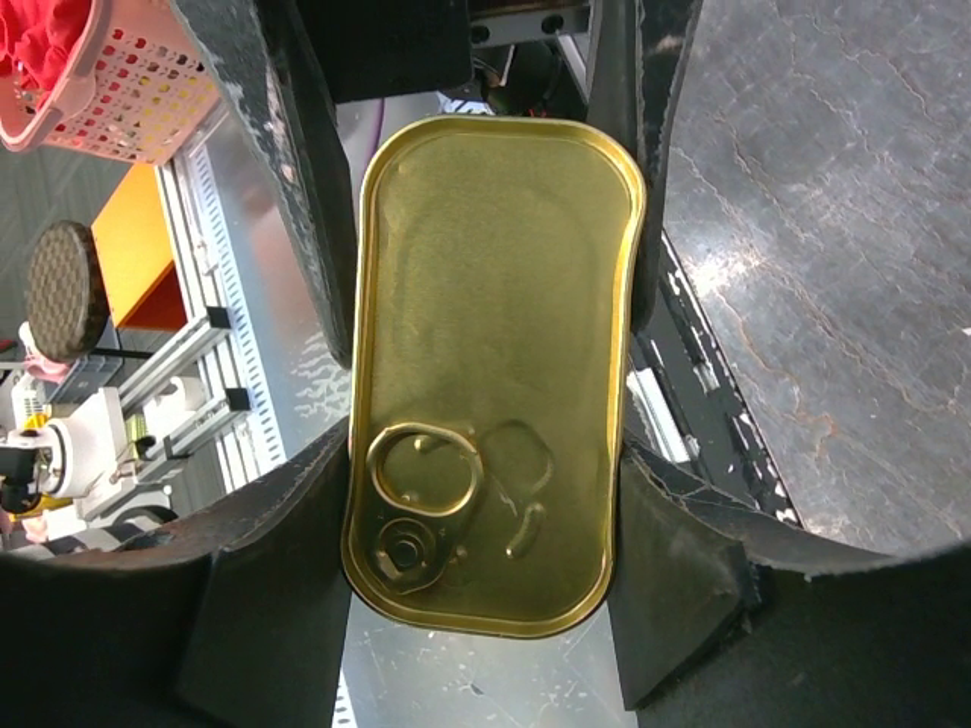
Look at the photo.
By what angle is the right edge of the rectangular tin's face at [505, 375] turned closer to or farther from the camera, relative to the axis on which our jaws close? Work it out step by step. Normal (right, down, forward): [-0.06, -0.01, -1.00]
Line between the fingertips: [1.00, 0.00, 0.01]
Result: 4 degrees closer to the camera
